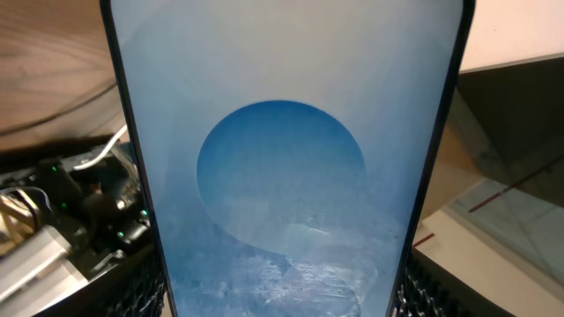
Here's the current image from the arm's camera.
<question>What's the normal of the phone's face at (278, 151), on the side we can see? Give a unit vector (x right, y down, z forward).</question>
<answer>(-0.03, 0.38, -0.92)</answer>
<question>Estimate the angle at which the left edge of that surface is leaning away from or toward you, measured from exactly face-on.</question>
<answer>Away by 3 degrees</answer>
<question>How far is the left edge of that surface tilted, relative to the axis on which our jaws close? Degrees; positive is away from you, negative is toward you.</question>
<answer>1</answer>
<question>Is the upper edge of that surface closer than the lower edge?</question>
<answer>Yes</answer>
